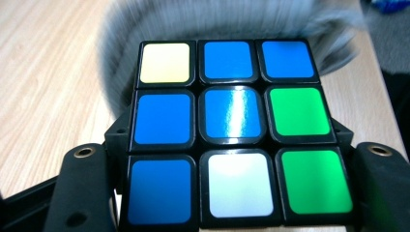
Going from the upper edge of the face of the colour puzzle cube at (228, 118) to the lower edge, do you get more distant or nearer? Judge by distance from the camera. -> nearer
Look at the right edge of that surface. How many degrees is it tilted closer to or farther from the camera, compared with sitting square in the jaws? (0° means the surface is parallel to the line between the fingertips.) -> closer to the camera by 3 deg
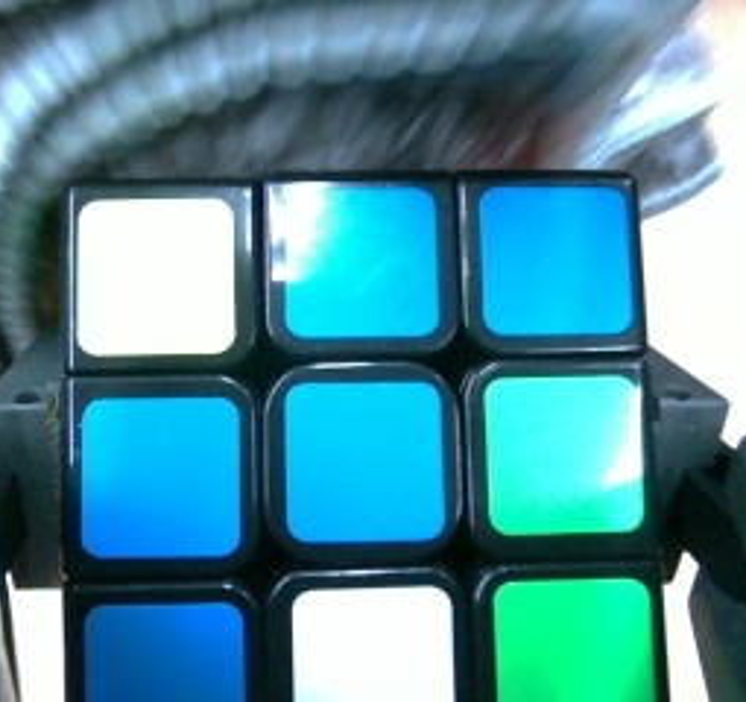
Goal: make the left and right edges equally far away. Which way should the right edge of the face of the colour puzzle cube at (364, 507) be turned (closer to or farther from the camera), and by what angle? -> turn it closer to the camera by 6 deg
